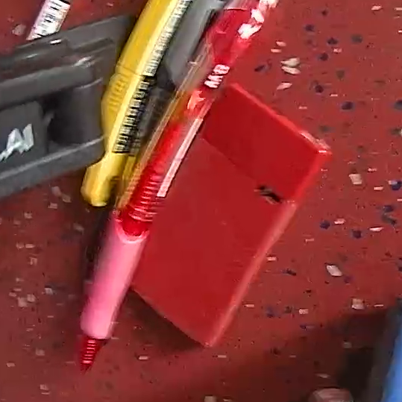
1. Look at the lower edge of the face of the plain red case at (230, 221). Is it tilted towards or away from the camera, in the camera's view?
Away
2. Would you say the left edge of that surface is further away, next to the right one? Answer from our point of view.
Yes
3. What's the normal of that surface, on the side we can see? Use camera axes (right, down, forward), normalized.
(-0.45, 0.11, -0.89)
